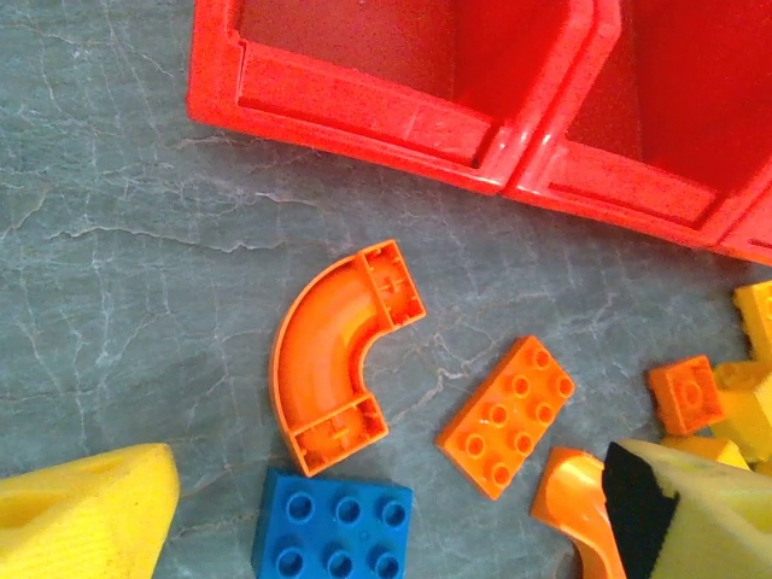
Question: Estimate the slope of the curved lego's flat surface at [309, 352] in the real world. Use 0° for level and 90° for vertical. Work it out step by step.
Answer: Normal (right, down, forward): [0.26, -0.24, -0.93]
Up: [0.37, -0.18, -0.91]
Result: 7 degrees

